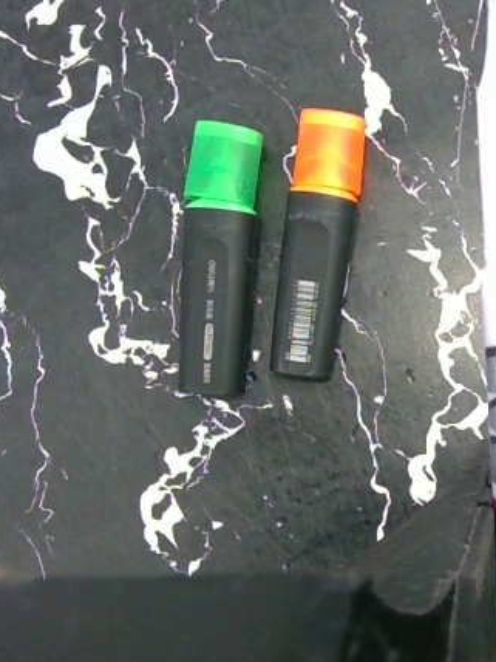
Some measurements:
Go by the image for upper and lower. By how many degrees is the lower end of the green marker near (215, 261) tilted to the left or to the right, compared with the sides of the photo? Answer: to the left by 1°
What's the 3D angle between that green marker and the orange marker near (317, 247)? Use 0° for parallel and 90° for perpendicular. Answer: 7°
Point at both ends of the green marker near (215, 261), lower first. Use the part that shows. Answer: (212, 394) and (219, 122)
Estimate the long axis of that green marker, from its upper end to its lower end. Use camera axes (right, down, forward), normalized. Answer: x=-0.03, y=1.00, z=0.00
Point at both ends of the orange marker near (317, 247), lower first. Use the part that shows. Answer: (297, 377) and (338, 111)
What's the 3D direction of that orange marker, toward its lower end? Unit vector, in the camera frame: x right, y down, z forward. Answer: x=-0.15, y=0.99, z=0.01
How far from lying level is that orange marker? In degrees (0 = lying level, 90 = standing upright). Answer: 4°
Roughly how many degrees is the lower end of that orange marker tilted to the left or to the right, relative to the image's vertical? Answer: to the left by 9°
